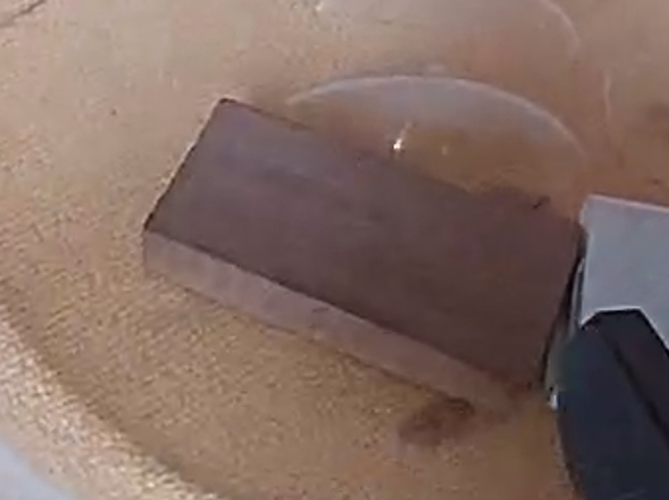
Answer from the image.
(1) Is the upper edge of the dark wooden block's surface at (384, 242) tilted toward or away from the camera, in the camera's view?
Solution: Away
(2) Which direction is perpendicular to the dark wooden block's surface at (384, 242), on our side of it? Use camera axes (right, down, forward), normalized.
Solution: [0.13, -0.48, -0.87]
